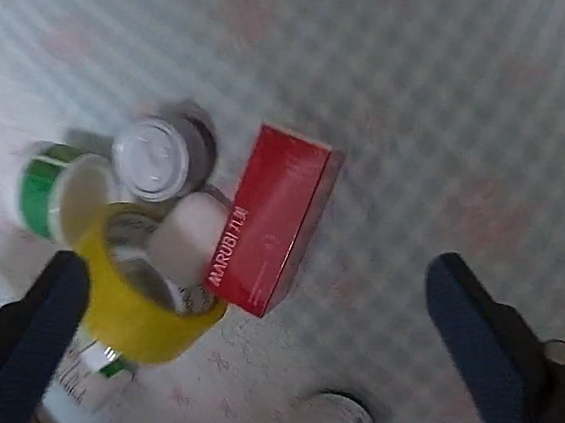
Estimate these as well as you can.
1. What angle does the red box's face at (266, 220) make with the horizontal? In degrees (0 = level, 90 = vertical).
3 degrees
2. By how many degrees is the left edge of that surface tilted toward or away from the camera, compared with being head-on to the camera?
away by 17 degrees
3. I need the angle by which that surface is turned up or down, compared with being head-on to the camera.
down by 5 degrees
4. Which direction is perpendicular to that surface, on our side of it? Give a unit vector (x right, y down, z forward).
[-0.26, 0.06, -0.96]
